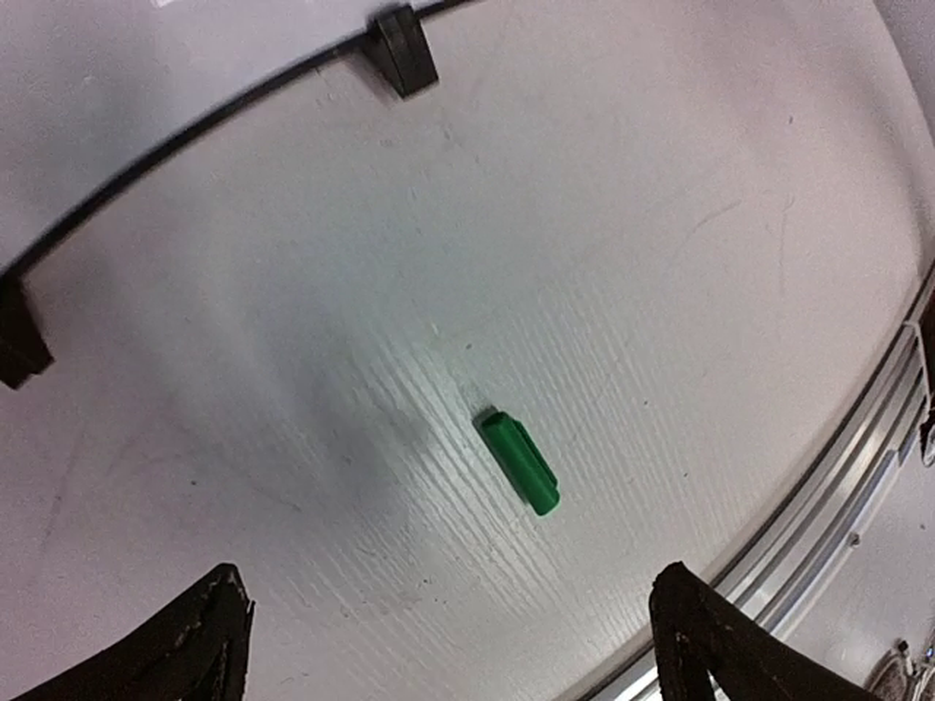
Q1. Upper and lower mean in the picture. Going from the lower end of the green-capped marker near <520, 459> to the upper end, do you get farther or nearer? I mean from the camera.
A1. Nearer.

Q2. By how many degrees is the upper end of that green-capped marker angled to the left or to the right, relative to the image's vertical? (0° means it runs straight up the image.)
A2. 36 degrees left.

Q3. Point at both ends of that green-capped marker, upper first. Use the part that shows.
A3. <485, 411> and <554, 507>

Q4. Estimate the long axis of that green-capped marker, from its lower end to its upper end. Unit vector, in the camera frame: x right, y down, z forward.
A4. [-0.57, -0.81, -0.17]

